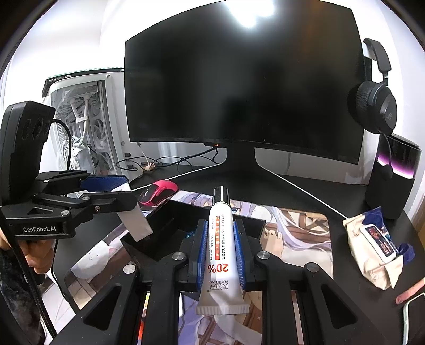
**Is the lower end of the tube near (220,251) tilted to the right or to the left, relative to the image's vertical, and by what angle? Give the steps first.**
Ends: lower (220,315); upper (220,186)
Result: 0 deg

